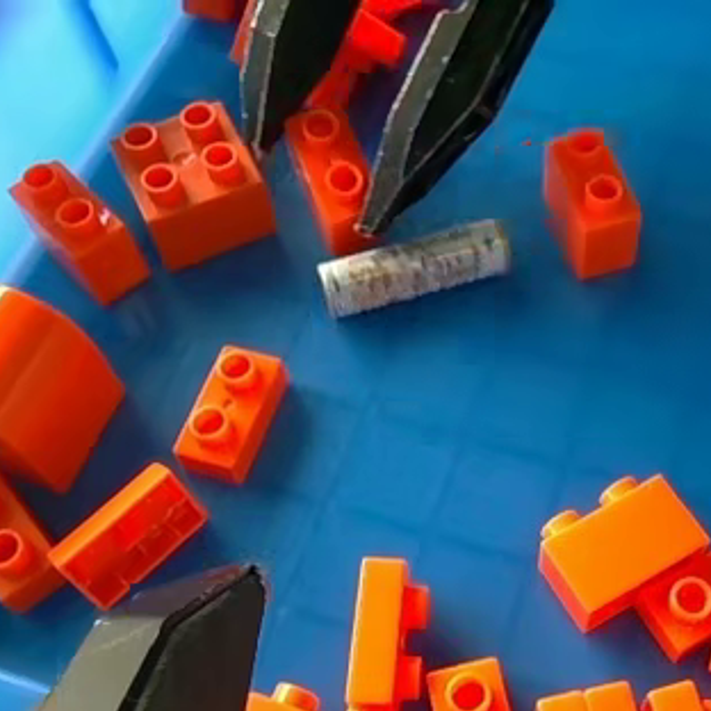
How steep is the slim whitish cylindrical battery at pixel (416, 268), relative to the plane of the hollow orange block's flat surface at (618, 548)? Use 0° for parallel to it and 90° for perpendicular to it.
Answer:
2 deg.
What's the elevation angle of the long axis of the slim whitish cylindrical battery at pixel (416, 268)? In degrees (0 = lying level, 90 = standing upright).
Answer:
3 deg.
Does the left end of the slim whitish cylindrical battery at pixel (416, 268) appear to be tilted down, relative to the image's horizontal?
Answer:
Yes.
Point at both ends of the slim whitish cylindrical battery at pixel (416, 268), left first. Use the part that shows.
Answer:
(324, 293) and (508, 242)
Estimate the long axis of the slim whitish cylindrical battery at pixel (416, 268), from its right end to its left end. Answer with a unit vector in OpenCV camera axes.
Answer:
x=-0.96, y=0.28, z=0.01
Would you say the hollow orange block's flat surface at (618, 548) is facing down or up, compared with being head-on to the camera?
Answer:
Up.
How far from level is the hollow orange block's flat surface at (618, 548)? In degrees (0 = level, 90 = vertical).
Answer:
1 deg.
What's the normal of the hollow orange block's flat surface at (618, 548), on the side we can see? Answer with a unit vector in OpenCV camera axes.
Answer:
x=-0.14, y=-0.55, z=-0.83
